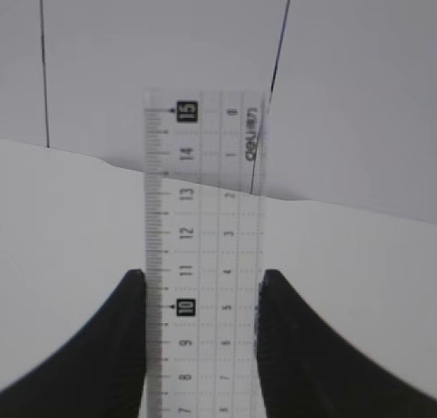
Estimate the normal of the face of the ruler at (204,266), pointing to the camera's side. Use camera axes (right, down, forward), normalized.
x=0.07, y=0.24, z=-0.97
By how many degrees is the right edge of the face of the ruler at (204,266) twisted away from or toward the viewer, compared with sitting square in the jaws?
Away from the viewer by 1 deg
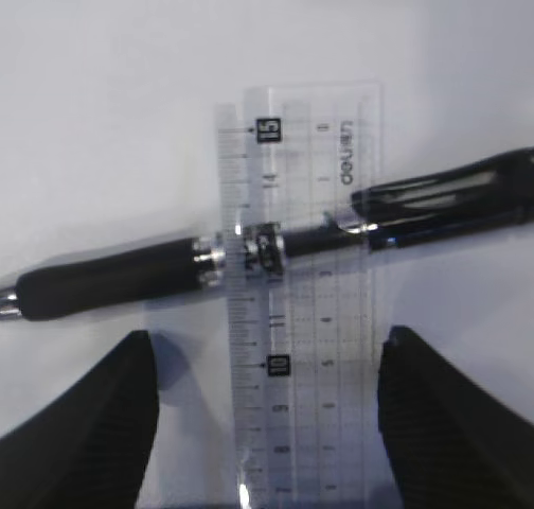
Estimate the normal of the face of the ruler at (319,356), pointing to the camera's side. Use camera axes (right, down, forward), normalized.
x=0.18, y=0.21, z=-0.96
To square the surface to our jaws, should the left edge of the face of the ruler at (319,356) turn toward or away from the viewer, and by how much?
Turn it away from the viewer by 9 deg
